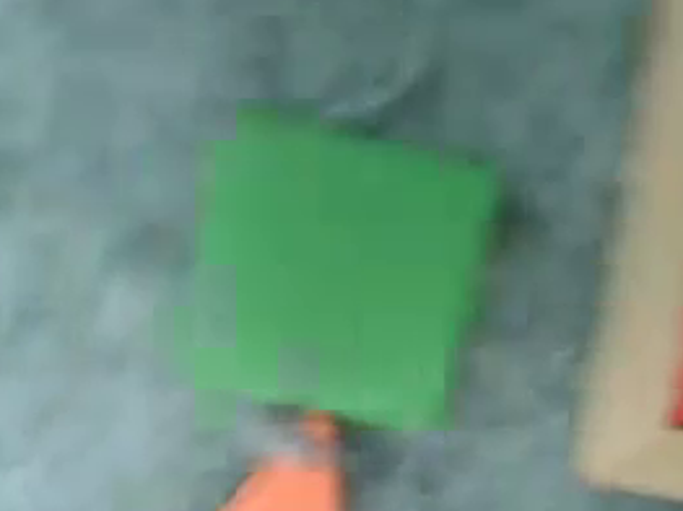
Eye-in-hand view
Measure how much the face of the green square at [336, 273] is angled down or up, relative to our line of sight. 6° down
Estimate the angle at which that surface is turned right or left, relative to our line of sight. 5° left
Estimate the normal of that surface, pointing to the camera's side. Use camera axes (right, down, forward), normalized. (-0.09, 0.10, -0.99)
